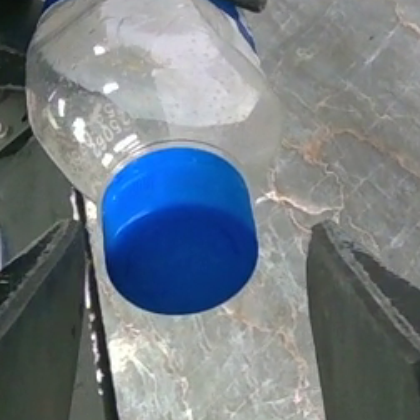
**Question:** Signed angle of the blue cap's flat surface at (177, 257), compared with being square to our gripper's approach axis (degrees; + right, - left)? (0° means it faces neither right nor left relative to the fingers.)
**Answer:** 8

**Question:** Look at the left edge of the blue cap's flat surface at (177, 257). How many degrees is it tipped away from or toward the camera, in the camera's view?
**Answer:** toward the camera by 7 degrees

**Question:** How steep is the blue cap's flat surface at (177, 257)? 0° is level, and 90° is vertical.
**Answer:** 72 degrees

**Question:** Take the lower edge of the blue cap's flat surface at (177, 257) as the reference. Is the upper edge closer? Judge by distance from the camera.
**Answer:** yes

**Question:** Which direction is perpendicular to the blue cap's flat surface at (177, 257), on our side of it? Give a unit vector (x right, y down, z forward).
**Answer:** (0.13, 0.53, -0.84)

